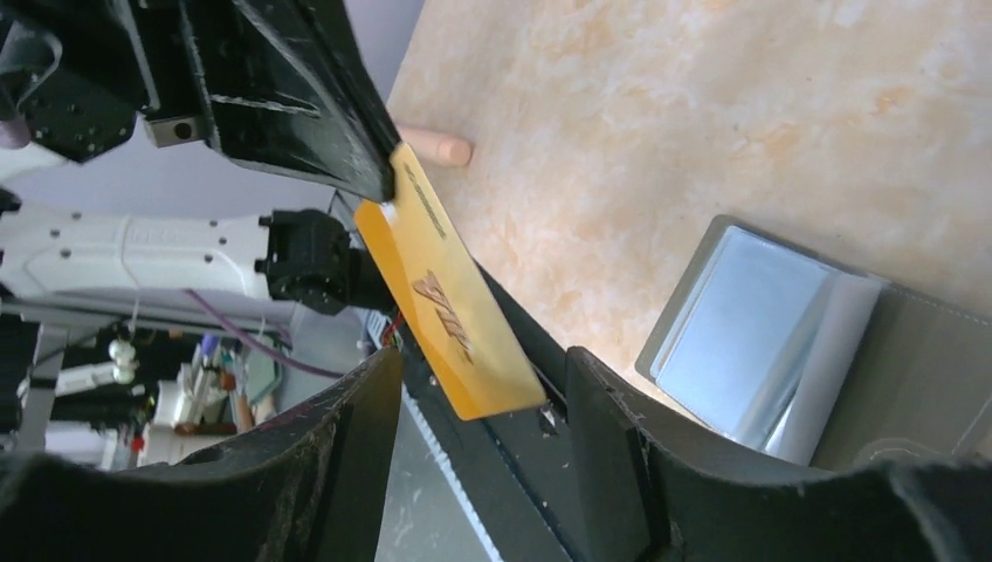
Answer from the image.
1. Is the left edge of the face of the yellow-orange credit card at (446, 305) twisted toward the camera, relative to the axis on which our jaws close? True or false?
false
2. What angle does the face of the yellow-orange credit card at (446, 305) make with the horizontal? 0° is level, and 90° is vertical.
30°
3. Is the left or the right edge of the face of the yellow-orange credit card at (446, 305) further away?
left
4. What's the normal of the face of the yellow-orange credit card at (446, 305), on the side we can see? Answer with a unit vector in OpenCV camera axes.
[-0.70, 0.33, -0.64]
